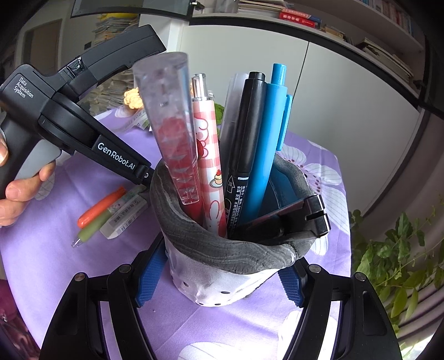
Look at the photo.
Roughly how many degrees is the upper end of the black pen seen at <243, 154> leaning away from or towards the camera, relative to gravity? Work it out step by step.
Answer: Ends: upper <256, 71>; lower <226, 238>
Axis, lower to upper (right, down, forward): x=0.14, y=-0.91, z=-0.38
Up: x=0.17, y=-0.76, z=-0.63
Result: 16 deg away
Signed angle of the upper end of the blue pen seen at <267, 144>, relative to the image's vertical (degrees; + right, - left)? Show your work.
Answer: Ends: upper <282, 64>; lower <246, 224>
Result: 13
